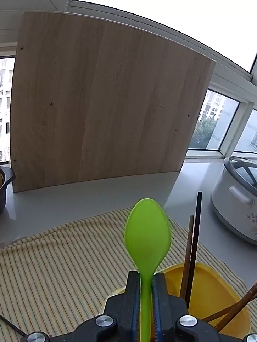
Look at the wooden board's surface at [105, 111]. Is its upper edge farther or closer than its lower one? closer
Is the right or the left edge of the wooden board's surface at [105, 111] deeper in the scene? the right edge
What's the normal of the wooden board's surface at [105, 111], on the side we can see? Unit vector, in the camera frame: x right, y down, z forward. [0.52, 0.45, -0.73]
